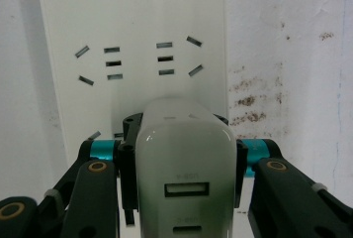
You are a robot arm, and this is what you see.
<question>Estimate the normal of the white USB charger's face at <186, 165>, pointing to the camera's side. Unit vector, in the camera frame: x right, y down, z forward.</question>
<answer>(0.14, 0.24, -0.96)</answer>
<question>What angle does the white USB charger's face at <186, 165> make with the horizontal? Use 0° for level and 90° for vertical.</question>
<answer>3°</answer>
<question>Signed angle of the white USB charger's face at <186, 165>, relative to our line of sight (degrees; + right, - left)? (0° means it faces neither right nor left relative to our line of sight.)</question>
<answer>11</answer>
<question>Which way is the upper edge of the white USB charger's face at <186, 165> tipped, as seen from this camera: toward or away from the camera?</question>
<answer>Toward</answer>
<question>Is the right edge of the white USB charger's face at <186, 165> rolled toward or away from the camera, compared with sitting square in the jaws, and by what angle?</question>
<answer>Away by 1°</answer>
